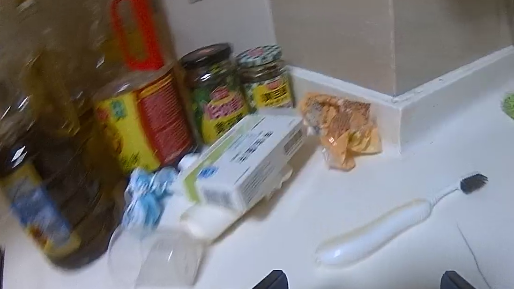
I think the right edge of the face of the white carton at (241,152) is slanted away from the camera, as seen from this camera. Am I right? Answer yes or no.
No.
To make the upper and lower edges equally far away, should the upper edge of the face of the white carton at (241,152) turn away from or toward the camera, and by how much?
Turn it toward the camera by 61 degrees.
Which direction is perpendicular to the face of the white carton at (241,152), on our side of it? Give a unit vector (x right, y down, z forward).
[-0.23, -0.85, -0.47]
